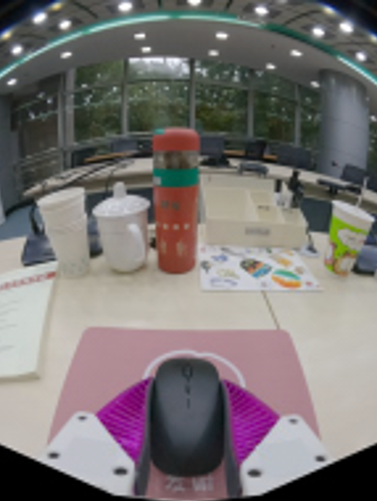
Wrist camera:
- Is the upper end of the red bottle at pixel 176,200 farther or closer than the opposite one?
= closer
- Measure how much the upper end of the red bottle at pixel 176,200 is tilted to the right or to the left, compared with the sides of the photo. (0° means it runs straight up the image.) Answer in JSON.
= {"direction": "left", "degrees": 1}
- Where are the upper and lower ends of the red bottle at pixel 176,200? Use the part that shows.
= 176,130 and 178,273
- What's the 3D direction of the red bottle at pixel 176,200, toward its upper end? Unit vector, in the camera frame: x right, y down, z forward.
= [0.00, -0.91, -0.42]
